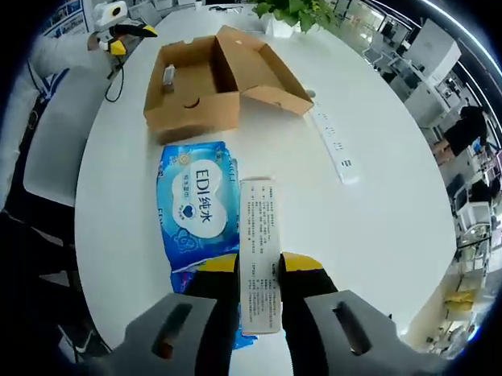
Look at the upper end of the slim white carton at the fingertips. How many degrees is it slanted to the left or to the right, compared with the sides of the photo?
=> Left by 1°.
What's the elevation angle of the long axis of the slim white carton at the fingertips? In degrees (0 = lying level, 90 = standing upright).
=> 5°.
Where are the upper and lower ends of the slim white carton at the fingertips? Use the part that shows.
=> column 258, row 177 and column 261, row 334
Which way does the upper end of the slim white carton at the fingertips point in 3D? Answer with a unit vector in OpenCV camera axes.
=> (0.00, -0.91, 0.41)
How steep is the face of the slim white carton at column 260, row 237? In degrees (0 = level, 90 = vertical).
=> 7°.
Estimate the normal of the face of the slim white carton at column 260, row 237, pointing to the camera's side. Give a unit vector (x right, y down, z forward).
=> (-0.02, -0.39, -0.92)
